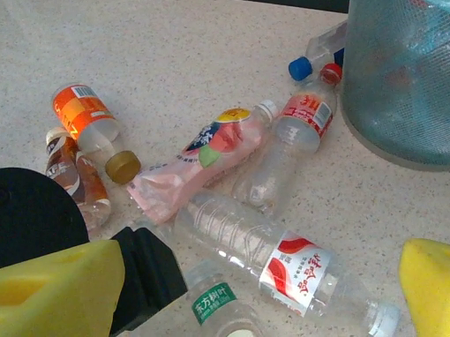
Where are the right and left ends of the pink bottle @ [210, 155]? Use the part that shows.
[274, 104] and [142, 209]
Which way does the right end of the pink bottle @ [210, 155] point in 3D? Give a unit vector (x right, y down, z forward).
(0.74, -0.61, 0.28)
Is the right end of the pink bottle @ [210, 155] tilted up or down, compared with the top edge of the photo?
Up.
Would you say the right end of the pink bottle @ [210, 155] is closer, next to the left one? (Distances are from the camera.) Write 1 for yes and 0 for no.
0
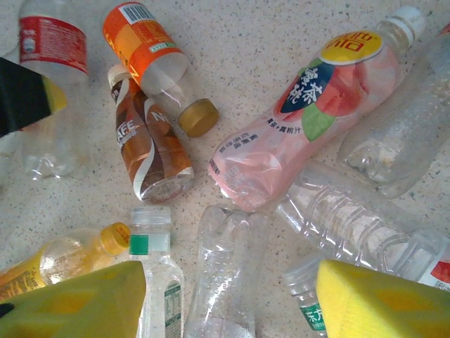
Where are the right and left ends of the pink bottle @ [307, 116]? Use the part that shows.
[421, 13] and [221, 192]
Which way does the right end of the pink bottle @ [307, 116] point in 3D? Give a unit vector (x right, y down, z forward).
(0.73, -0.66, -0.15)
